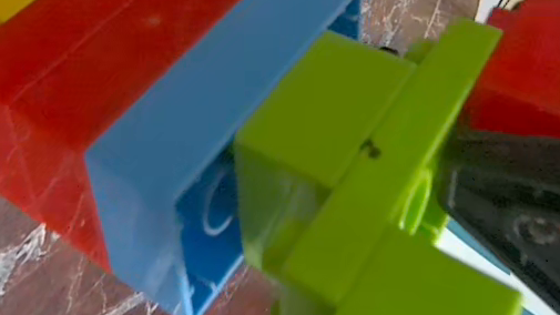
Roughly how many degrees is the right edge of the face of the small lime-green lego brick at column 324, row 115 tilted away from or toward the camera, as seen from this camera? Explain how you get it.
Normal (right, down, forward): [0.00, -0.66, -0.75]
Result: away by 3°

